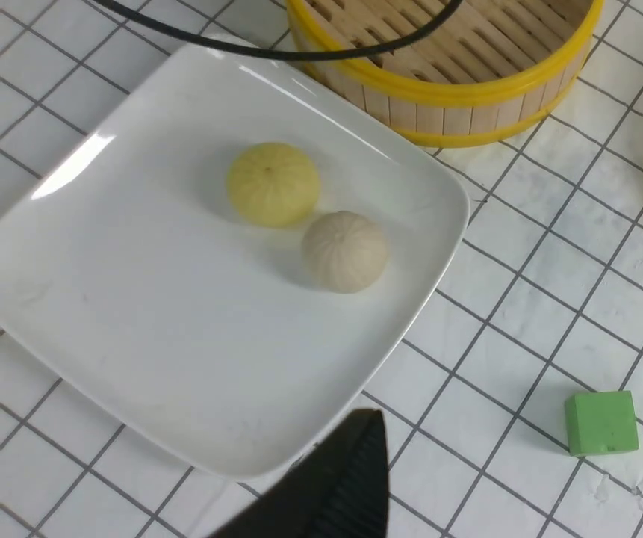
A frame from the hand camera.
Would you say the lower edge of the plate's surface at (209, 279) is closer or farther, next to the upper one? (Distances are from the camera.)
Closer
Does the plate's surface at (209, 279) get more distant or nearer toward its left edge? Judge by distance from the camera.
More distant
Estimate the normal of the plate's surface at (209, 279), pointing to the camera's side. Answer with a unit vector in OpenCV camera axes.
[-0.15, -0.33, -0.93]
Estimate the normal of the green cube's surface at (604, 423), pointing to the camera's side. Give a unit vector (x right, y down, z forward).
[-0.16, -0.35, -0.92]
